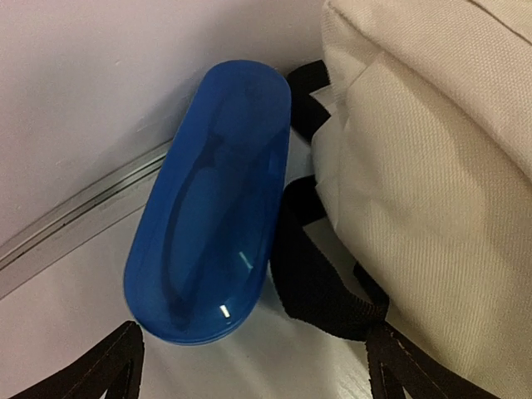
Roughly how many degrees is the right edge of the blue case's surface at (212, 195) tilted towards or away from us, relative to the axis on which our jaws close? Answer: away by 3°
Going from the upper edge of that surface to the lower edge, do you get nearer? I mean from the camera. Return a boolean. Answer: true
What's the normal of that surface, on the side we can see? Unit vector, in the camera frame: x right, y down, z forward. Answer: (0.06, -0.50, -0.86)
